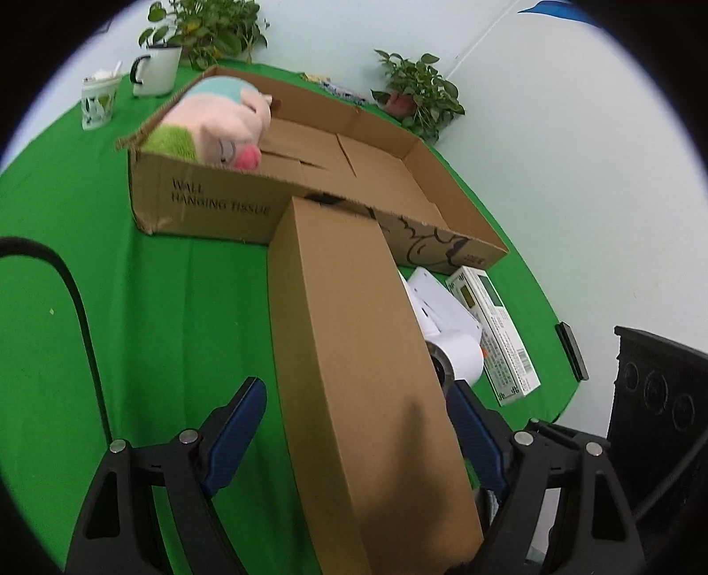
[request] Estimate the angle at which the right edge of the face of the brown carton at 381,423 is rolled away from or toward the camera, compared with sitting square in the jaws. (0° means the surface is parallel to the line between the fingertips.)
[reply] away by 26 degrees
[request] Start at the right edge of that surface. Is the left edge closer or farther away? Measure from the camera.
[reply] closer
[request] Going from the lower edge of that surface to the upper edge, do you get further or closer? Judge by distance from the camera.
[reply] further
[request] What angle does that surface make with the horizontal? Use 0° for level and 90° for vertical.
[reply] 2 degrees
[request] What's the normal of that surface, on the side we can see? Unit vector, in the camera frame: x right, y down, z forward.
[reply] [0.45, -0.59, -0.67]
